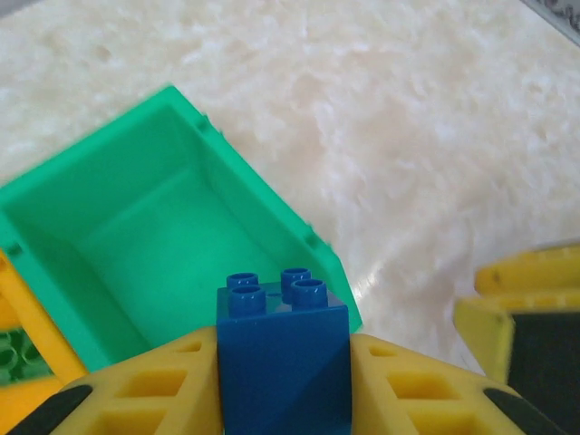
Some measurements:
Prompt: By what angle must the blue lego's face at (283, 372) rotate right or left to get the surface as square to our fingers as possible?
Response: turn it left by 8°

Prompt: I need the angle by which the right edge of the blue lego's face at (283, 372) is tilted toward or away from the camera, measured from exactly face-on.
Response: away by 8°

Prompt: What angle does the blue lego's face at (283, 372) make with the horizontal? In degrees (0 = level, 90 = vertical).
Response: 20°

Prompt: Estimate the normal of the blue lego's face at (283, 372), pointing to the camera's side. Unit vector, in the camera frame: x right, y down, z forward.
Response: x=0.14, y=0.02, z=-0.99

